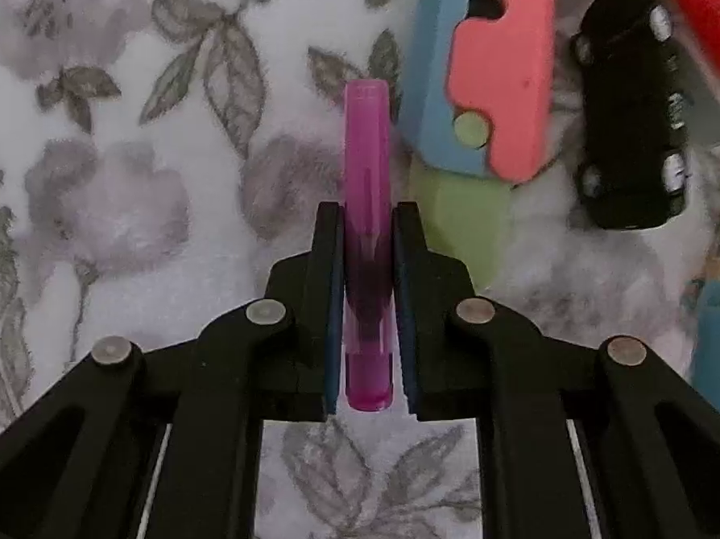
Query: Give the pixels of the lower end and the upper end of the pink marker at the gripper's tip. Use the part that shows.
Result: <368, 411> and <365, 79>
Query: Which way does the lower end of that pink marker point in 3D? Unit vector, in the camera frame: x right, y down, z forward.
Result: [0.01, 0.96, 0.27]
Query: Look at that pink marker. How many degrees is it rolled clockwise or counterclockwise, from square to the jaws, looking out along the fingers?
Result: 1 deg counterclockwise
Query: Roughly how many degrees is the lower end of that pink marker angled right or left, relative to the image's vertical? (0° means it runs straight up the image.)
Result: 1 deg right
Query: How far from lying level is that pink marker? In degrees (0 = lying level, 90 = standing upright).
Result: 10 deg
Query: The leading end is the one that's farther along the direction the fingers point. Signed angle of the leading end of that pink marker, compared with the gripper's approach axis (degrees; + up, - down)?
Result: 69
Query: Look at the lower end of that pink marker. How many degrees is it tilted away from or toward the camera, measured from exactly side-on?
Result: 14 deg away
